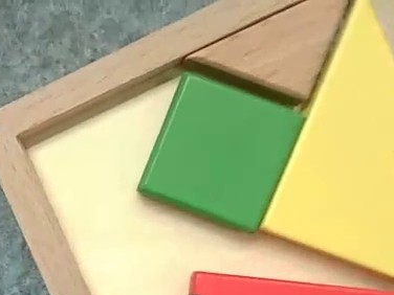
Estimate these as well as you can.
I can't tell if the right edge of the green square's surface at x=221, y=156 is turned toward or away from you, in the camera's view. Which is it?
Away
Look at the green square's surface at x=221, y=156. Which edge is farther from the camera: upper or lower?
Upper
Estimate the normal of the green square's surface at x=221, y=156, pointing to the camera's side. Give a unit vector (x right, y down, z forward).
(0.17, -0.17, -0.97)
